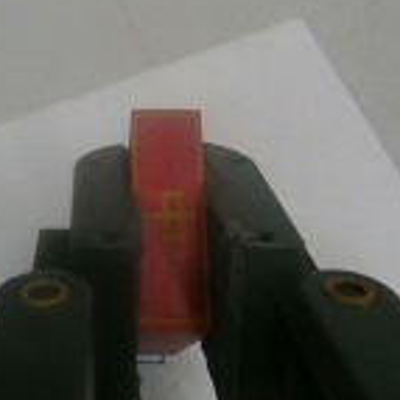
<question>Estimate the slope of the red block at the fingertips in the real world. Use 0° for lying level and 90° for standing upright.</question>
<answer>5 deg</answer>
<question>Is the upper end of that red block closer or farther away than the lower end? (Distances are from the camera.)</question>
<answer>farther away</answer>
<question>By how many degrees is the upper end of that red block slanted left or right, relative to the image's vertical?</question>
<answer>3 deg left</answer>
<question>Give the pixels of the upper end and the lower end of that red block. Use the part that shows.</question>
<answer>x=164, y=109 and x=179, y=353</answer>
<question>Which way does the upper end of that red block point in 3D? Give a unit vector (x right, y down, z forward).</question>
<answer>[-0.07, -0.96, 0.28]</answer>
